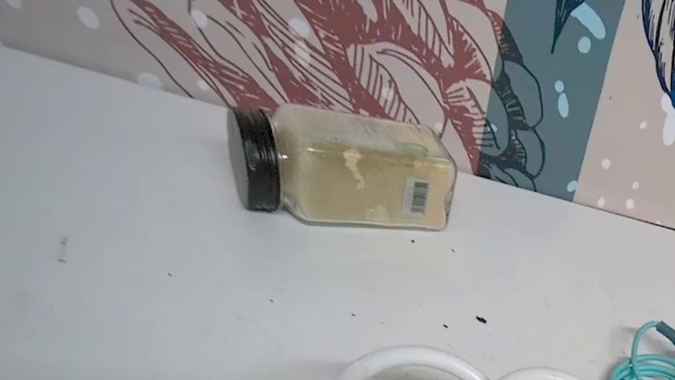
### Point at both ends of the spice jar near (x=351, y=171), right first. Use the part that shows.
(x=456, y=182) and (x=230, y=157)

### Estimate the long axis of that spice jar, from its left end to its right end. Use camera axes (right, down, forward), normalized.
(0.97, -0.01, 0.24)

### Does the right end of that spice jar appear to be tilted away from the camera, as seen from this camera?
Yes.

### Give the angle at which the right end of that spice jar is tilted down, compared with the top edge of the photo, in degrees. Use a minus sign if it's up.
6

